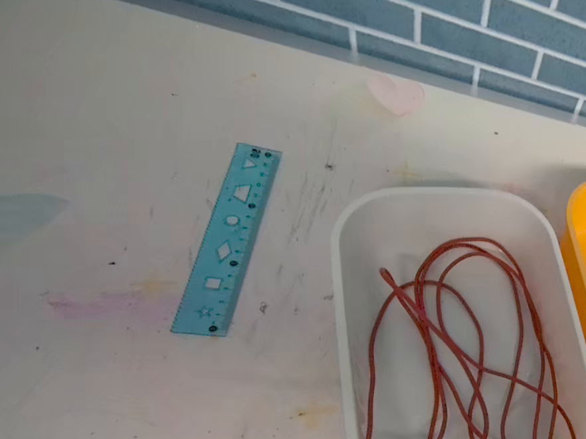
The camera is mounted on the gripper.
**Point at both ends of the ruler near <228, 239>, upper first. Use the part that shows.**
<258, 144> and <199, 336>

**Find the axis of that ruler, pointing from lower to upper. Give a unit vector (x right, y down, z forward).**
[0.22, -0.82, 0.53]

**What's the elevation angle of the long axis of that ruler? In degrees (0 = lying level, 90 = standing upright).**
0°

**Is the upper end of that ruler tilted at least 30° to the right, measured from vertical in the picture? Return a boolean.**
False

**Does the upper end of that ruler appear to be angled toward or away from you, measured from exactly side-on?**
Away

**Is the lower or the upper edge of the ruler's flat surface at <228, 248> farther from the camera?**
Upper

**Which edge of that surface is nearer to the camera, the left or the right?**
Right

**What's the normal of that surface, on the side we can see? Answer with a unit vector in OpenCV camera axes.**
[-0.13, -0.56, -0.82]

